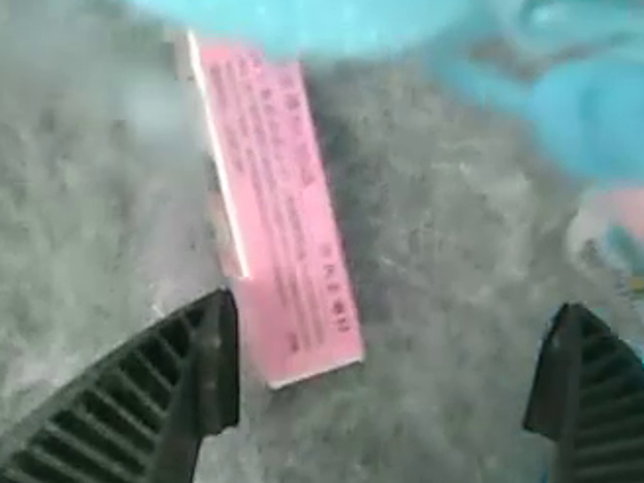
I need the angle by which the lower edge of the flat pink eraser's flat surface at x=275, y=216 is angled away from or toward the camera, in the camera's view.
away from the camera by 5°
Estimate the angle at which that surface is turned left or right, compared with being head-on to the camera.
right by 10°
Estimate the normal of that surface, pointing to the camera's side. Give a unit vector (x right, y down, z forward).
x=0.22, y=0.12, z=-0.97
